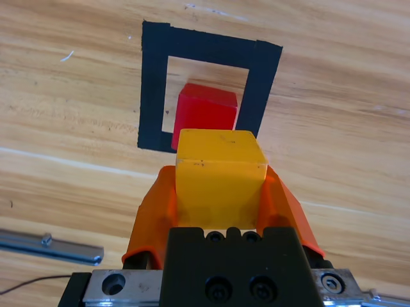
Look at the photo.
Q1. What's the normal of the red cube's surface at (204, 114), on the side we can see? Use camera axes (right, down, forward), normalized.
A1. x=-0.09, y=0.45, z=-0.89

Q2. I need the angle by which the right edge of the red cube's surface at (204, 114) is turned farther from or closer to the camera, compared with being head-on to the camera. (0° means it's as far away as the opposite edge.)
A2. Closer to the camera by 5°

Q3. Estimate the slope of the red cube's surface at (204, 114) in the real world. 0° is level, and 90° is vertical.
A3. 1°

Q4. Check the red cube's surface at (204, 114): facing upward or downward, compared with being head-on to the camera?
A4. Downward

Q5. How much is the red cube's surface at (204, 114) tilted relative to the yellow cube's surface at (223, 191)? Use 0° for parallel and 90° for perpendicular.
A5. 7°

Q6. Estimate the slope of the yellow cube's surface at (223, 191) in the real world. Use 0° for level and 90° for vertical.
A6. 6°

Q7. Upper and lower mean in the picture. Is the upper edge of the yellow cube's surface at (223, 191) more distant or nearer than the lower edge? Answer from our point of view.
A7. Nearer

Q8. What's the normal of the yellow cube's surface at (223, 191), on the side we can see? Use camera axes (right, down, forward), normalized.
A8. x=0.03, y=0.44, z=-0.90

